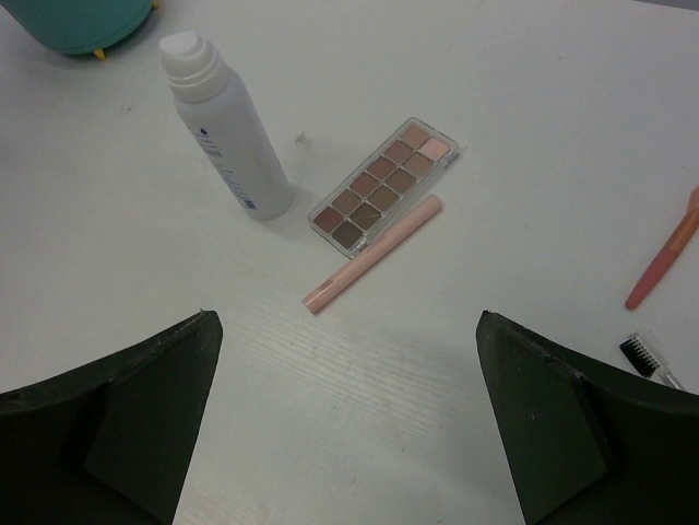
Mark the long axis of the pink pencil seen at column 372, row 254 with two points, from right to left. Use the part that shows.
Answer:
column 439, row 199 and column 307, row 308
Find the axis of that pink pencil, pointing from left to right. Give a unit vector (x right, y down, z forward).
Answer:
(0.76, -0.62, 0.17)
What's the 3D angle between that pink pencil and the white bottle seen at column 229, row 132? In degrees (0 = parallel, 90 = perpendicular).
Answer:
88 degrees
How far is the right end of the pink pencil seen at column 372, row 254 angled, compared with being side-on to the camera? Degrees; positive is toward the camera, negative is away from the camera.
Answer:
-14
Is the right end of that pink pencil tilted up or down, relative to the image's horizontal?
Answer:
Up
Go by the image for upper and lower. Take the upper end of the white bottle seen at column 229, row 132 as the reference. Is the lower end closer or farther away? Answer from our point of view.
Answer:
Farther away
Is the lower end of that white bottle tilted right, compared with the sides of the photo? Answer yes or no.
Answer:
Yes
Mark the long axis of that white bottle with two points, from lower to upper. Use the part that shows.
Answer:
column 274, row 219 and column 177, row 31
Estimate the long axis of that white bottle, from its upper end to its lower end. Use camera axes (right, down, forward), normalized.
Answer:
(0.13, 0.46, 0.88)
